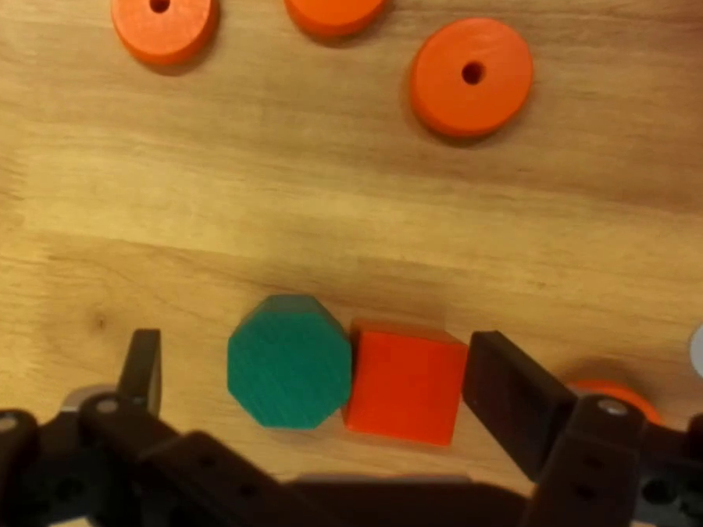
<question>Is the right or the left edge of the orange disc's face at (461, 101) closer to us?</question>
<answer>Left.</answer>
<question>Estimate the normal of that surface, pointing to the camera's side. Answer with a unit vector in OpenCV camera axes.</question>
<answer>[0.08, 0.02, -1.00]</answer>
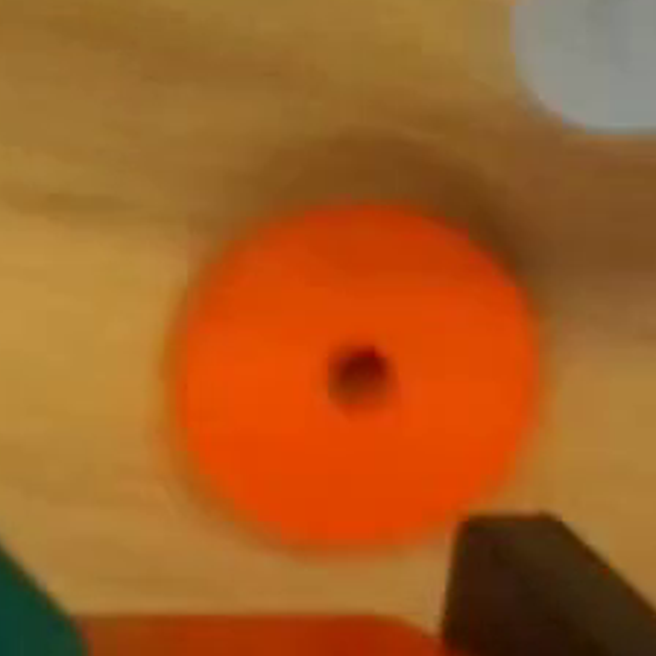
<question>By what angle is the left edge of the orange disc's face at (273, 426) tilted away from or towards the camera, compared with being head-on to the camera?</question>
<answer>Towards by 11°.</answer>
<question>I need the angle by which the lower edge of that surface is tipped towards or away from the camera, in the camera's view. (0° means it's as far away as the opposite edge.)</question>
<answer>Away by 14°.</answer>
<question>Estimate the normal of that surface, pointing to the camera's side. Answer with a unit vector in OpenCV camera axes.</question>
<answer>[0.21, 0.19, -0.96]</answer>
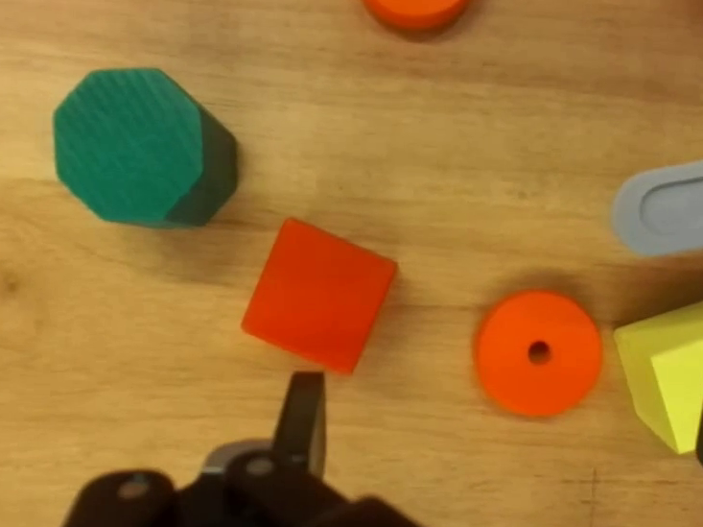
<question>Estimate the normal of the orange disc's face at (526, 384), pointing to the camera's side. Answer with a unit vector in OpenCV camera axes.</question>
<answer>[-0.04, 0.02, -1.00]</answer>
